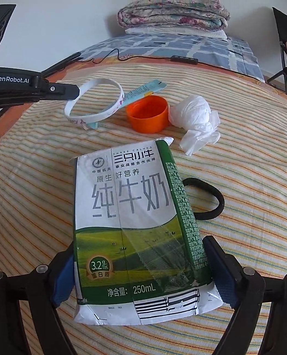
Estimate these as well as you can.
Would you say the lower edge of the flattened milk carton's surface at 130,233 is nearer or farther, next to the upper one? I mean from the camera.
Nearer
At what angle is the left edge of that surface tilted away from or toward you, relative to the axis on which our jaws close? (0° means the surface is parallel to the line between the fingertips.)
3° away
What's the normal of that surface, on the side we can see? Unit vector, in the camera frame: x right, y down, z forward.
(-0.06, -0.54, -0.84)
